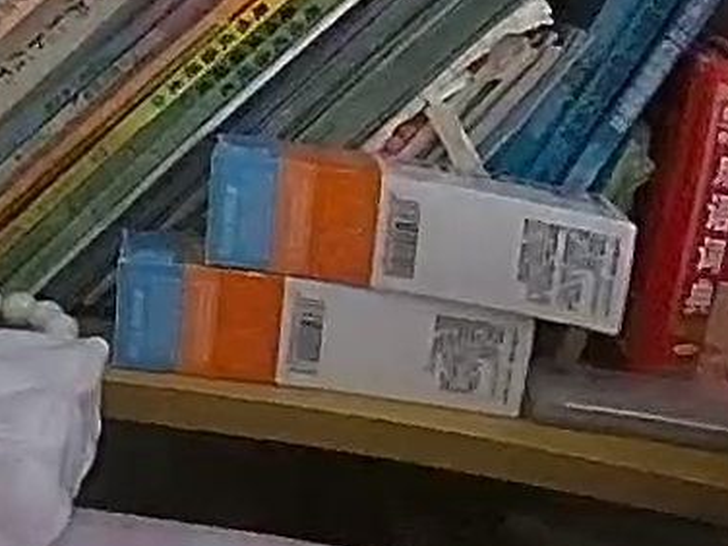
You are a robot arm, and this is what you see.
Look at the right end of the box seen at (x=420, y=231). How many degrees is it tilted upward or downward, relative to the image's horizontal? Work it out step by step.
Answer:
Ends: right (x=630, y=277); left (x=208, y=197)
Result: Downward by 11°.
